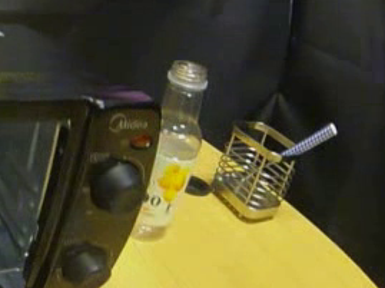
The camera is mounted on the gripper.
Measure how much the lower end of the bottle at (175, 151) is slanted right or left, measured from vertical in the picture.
Left by 12 deg.
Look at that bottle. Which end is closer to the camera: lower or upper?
Upper.
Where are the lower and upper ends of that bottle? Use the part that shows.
(151, 240) and (189, 61)
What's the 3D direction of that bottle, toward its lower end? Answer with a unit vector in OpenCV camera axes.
x=-0.20, y=0.96, z=0.18
